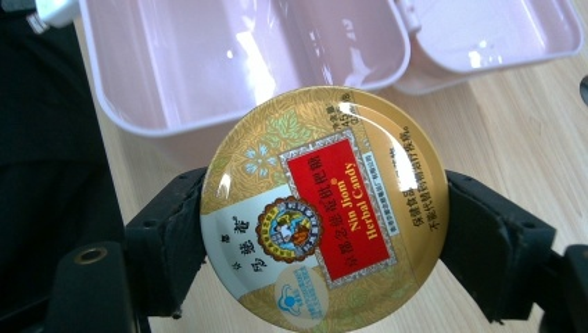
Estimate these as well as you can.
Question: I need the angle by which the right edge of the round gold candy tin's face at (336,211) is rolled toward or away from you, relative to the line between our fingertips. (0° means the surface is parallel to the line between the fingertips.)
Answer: 2 degrees away

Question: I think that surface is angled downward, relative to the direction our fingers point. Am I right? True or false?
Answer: false

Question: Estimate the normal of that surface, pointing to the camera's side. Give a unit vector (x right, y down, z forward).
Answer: (0.04, 0.02, -1.00)

